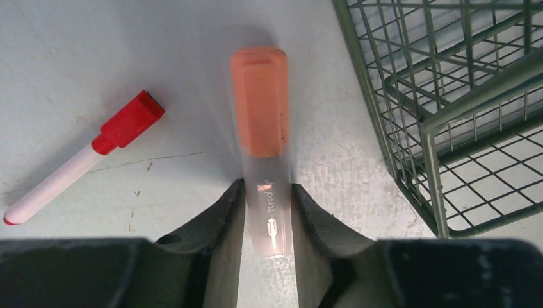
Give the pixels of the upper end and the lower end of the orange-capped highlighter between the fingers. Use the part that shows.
(258, 47) and (271, 258)
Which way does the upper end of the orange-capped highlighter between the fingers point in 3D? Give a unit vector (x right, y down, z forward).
x=-0.04, y=-0.82, z=-0.57
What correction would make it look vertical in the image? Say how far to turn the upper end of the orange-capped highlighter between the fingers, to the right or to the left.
Turn it 4 deg right
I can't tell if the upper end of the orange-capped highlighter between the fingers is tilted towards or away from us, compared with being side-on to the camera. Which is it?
Towards
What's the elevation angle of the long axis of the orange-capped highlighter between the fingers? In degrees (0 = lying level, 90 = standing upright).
5 deg
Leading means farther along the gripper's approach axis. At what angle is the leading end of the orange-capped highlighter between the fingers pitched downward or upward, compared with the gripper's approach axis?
74 deg up
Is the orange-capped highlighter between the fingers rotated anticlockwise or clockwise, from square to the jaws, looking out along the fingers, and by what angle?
2 deg anticlockwise
